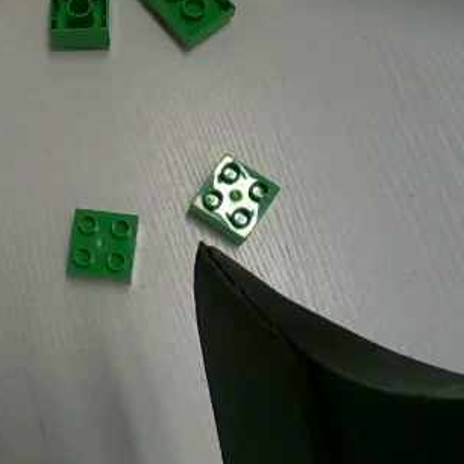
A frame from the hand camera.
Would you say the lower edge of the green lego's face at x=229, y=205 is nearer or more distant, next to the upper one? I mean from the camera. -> nearer
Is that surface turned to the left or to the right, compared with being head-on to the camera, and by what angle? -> right by 5 deg
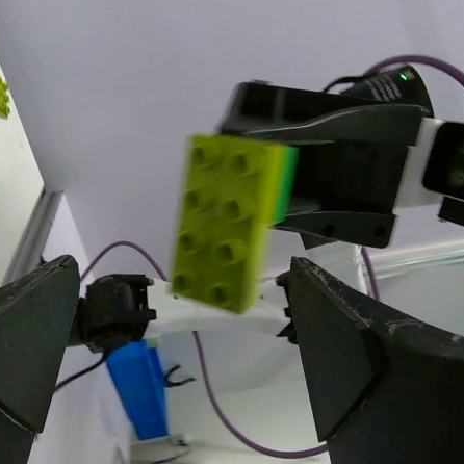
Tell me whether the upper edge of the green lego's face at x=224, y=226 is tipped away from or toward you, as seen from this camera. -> toward
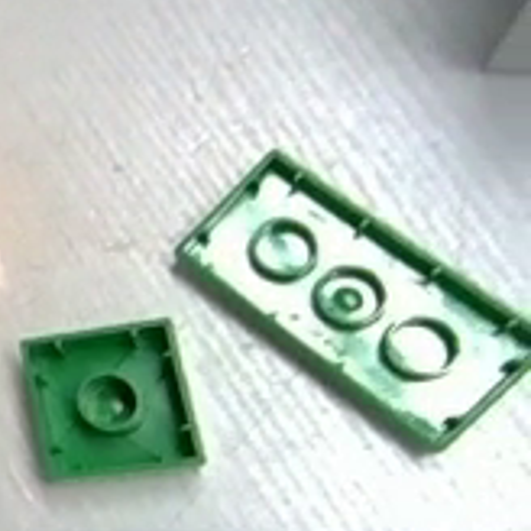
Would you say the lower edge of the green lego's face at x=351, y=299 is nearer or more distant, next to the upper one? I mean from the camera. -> nearer
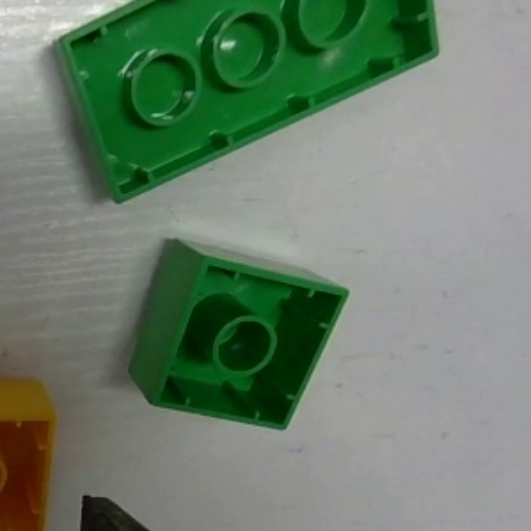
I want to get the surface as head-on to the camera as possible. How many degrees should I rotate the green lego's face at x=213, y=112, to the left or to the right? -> turn it left by 19 deg
